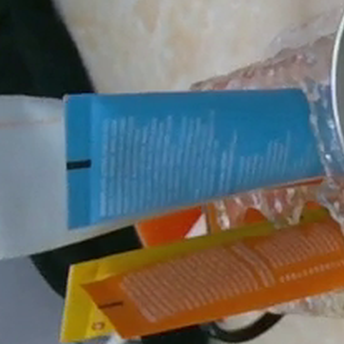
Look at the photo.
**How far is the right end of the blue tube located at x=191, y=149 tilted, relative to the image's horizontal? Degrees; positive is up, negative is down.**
7

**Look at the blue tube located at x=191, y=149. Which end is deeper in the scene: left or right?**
right

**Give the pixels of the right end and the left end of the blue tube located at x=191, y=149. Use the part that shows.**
x=315, y=133 and x=52, y=167

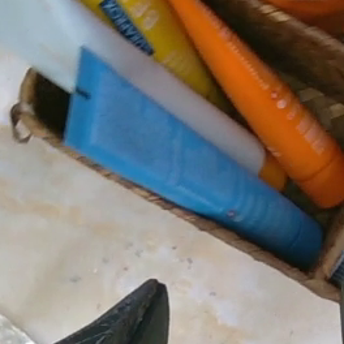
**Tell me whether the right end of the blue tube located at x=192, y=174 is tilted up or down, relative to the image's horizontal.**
down

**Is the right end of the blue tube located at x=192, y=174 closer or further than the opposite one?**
further

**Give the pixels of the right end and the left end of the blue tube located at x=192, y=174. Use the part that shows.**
x=320, y=253 and x=54, y=90

